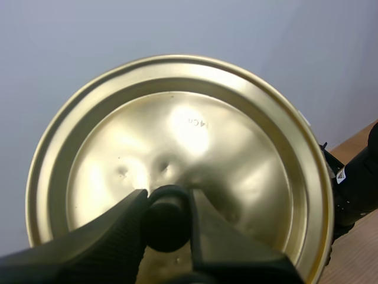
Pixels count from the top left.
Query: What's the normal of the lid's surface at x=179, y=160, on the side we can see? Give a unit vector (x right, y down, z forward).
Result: [-0.09, -0.03, -1.00]
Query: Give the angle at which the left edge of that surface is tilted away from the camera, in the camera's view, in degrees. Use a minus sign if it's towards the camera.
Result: 7
